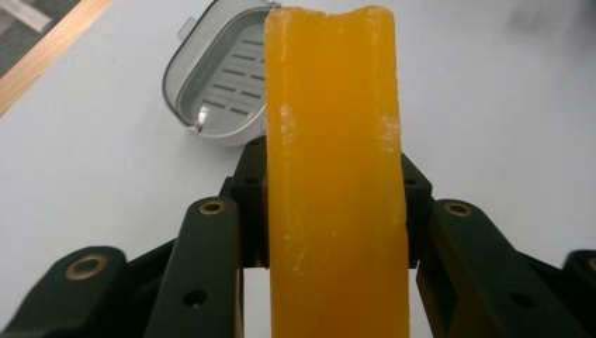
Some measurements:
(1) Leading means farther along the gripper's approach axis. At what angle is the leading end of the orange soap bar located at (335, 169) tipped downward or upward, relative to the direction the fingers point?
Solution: Up by 67°.
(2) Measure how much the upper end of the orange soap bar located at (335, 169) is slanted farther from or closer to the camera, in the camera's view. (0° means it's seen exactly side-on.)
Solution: Farther by 7°.
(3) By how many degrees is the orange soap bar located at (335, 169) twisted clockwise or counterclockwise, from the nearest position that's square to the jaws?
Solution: CCW by 1°.
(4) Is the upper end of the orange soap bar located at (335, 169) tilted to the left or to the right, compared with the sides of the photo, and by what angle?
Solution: Left by 2°.
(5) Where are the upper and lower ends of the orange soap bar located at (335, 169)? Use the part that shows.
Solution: (329, 3) and (339, 337)
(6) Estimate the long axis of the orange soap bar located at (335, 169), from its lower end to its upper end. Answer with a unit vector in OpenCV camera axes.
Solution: (-0.02, -1.00, 0.10)
